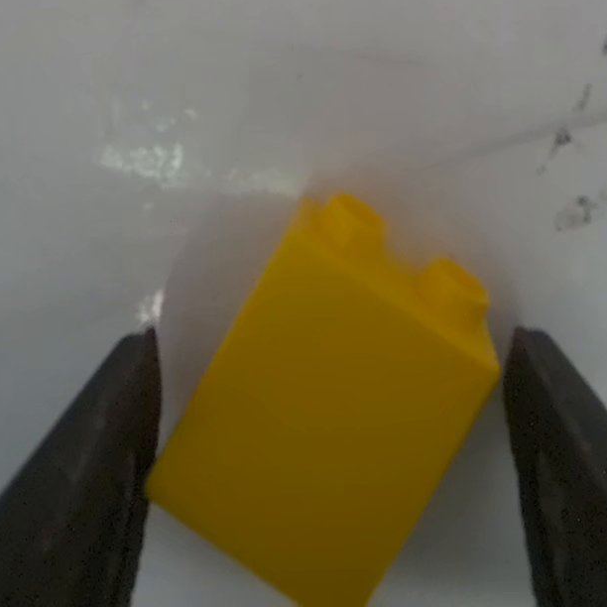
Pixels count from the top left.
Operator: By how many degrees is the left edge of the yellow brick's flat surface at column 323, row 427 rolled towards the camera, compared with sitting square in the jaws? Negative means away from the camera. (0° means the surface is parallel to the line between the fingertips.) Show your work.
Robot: Normal (right, down, forward): (-0.09, 0.36, -0.93)
Line between the fingertips: (1.00, 0.01, -0.05)
Result: -2
